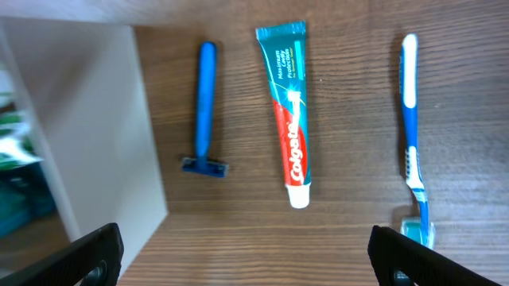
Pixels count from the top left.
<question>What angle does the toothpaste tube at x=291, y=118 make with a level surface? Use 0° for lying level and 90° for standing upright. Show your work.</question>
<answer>Ends: upper x=281, y=24; lower x=300, y=207
Axis, lower to upper (right, down, forward): [-0.14, -0.95, -0.27]
Up: [-0.16, 0.38, -0.91]
Result: 5°</answer>
